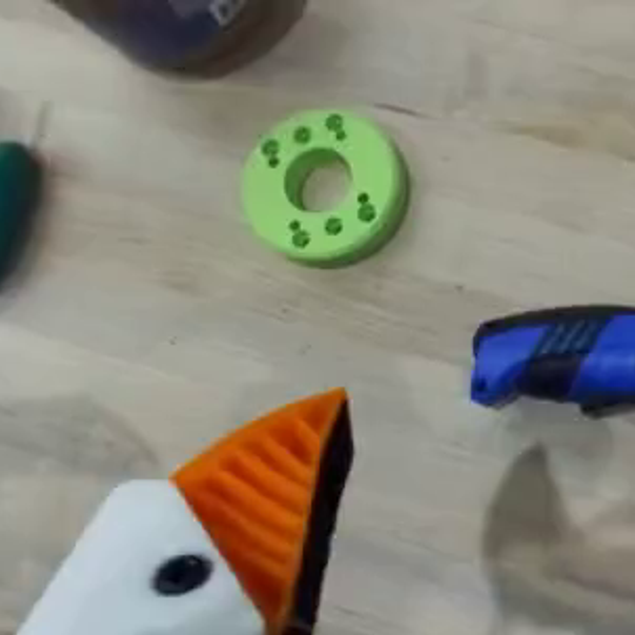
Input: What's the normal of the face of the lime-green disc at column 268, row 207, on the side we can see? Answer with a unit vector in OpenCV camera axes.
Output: (-0.36, -0.23, -0.91)
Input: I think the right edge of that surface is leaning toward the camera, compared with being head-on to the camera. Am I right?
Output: yep
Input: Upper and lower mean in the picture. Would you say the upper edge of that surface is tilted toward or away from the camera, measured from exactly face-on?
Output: away
